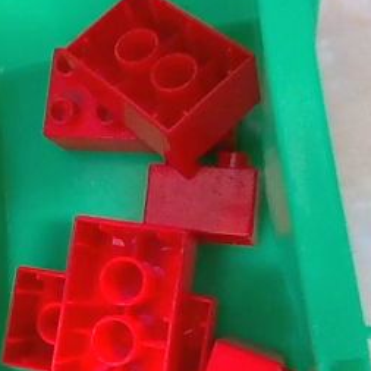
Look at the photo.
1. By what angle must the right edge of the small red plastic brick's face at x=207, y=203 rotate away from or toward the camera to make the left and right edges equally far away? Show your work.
Normal (right, down, forward): x=-0.17, y=-0.21, z=-0.96
Result: Turn it 8 degrees away from the camera
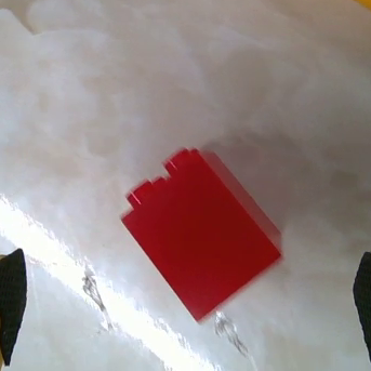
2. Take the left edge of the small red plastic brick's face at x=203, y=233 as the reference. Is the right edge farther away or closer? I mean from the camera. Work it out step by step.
Normal (right, down, forward): x=-0.20, y=0.08, z=-0.98
Result: Closer
